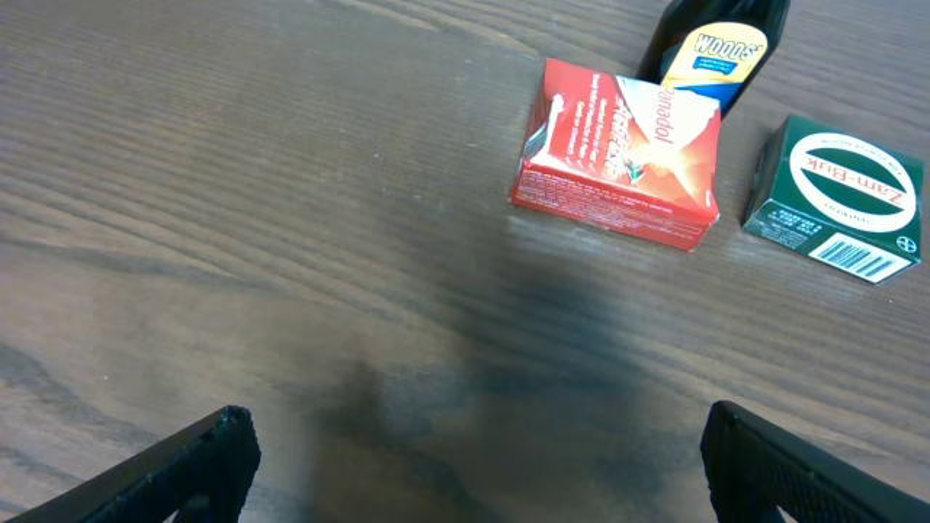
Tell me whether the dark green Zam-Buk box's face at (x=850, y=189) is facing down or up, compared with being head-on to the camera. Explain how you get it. Normal (right, down, forward): [0.03, -0.44, -0.90]
Result: Up
